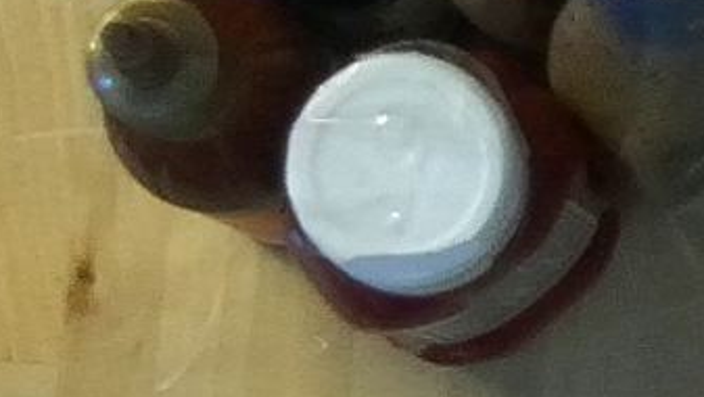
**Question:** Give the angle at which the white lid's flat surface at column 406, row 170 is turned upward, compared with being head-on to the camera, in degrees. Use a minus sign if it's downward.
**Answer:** 6

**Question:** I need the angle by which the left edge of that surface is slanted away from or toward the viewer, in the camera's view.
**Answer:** 8 degrees away

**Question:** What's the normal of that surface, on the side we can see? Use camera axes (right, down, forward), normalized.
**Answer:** x=-0.15, y=-0.09, z=-0.98

